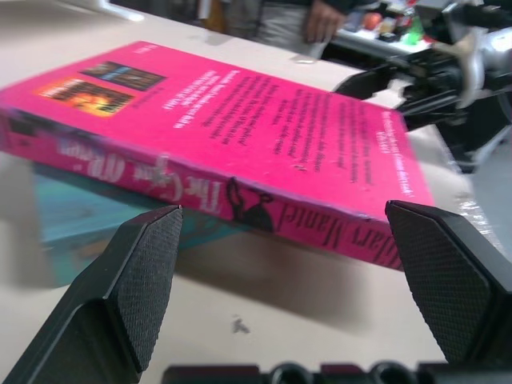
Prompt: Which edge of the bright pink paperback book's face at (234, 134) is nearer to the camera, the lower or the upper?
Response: Lower.

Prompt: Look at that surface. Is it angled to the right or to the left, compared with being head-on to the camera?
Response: Right.

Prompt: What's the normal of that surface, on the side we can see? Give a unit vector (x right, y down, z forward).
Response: (0.20, -0.77, -0.61)

